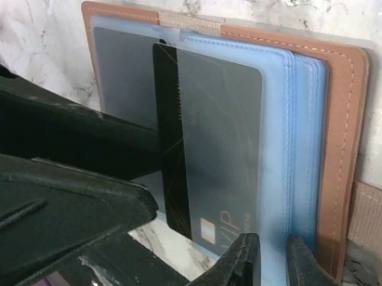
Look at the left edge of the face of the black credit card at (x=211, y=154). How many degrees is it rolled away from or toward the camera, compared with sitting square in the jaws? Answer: 39° away
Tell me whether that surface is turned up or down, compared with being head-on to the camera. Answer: down
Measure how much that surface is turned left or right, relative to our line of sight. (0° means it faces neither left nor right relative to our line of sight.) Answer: 51° left
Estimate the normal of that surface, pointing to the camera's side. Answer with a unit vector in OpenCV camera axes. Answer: (-0.78, 0.24, -0.58)
